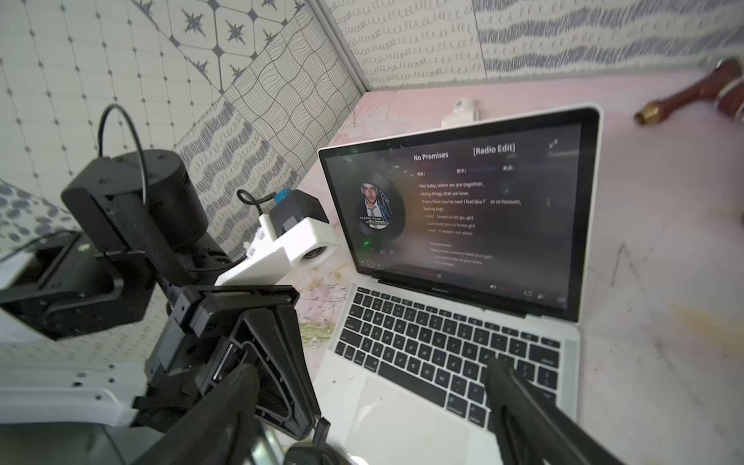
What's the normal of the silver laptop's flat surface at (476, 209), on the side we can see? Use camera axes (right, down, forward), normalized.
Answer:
[-0.54, 0.53, -0.66]
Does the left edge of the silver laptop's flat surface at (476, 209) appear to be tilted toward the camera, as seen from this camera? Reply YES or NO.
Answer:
NO
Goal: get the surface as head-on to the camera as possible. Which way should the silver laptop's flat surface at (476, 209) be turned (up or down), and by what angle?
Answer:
Turn it 29 degrees up.
